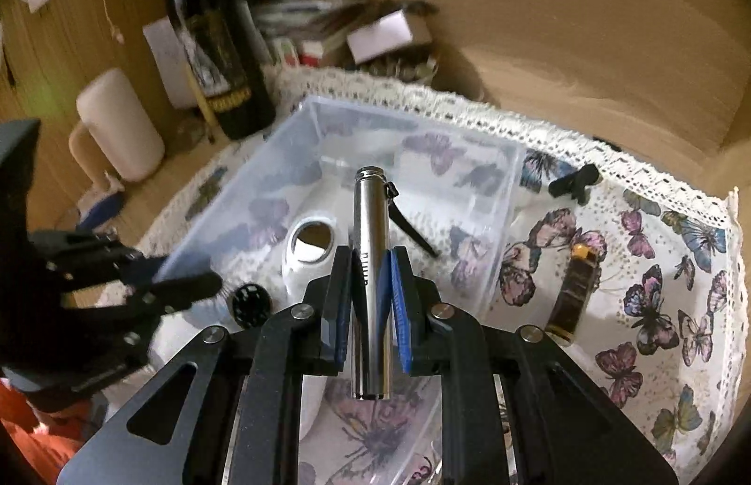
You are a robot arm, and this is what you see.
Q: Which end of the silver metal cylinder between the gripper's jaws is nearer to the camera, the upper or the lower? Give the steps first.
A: Ends: upper (370, 166); lower (372, 399)
Axis, lower to upper (right, down, forward): x=-0.02, y=-0.94, z=0.34
Result: the lower end
